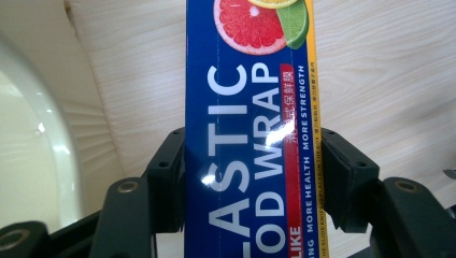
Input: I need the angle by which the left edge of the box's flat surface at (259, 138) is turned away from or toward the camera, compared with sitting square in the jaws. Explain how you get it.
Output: Normal (right, down, forward): x=0.05, y=-0.14, z=-0.99
Line between the fingertips: x=1.00, y=0.00, z=0.00
Result: 3° toward
